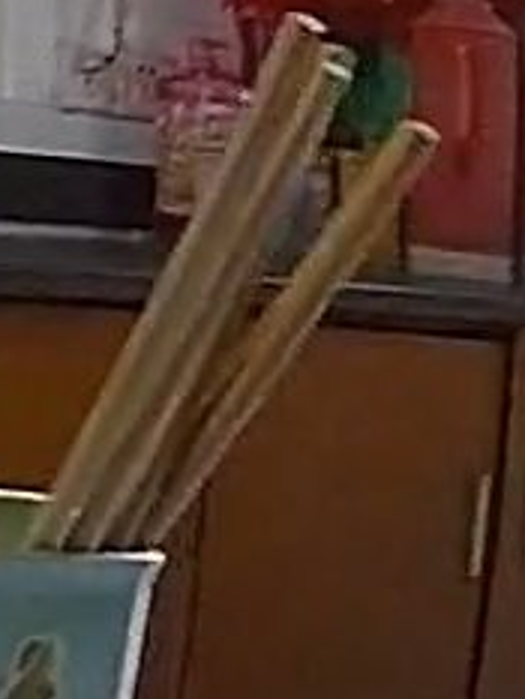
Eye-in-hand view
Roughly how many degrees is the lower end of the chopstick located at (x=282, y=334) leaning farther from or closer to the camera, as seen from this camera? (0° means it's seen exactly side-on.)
4 deg farther from the camera.
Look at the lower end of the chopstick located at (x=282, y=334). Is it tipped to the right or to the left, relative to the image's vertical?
To the left.
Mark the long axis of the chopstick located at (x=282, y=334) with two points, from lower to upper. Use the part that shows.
(x=134, y=544) and (x=421, y=121)
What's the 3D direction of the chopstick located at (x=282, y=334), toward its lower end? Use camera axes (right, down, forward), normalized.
x=-0.59, y=0.80, z=0.09
